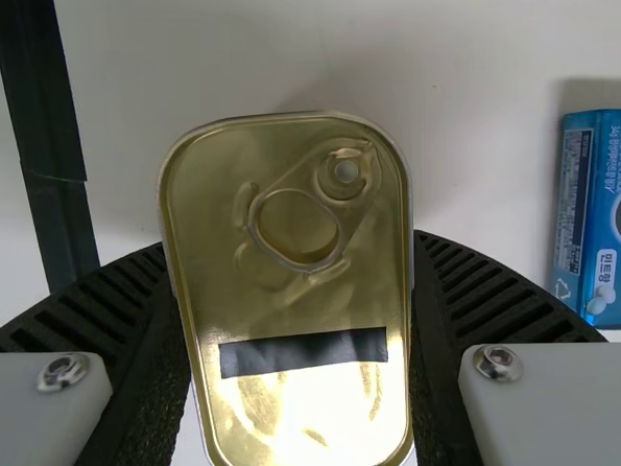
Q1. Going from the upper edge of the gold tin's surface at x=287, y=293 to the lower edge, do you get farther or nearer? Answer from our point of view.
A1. Farther.

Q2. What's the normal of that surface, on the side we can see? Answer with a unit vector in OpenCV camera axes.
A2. (0.03, 0.21, -0.98)

